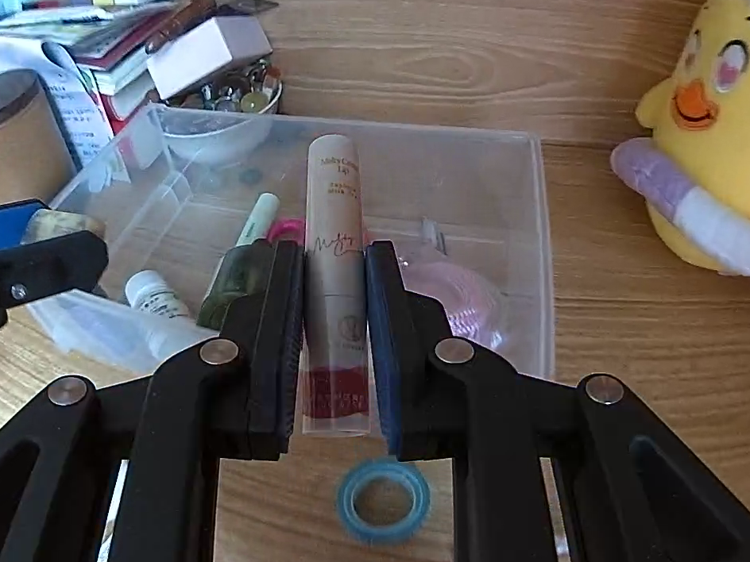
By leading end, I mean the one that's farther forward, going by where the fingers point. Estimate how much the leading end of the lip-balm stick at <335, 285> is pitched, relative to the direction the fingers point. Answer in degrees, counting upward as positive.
34

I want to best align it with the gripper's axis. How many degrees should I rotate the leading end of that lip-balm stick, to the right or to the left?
0°

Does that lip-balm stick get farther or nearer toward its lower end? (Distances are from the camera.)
nearer

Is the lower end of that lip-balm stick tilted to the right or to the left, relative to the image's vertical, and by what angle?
1° to the right

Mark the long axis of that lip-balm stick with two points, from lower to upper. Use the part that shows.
<337, 434> and <334, 135>

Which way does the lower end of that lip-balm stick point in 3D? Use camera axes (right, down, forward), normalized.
x=0.05, y=0.91, z=-0.42

